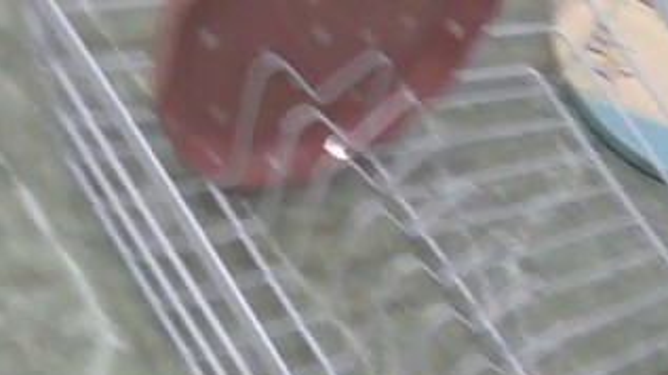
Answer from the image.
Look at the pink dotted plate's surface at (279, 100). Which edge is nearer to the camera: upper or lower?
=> upper
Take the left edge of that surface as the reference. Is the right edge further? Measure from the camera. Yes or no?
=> yes
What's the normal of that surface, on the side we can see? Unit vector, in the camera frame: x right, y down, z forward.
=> [0.55, 0.67, -0.51]
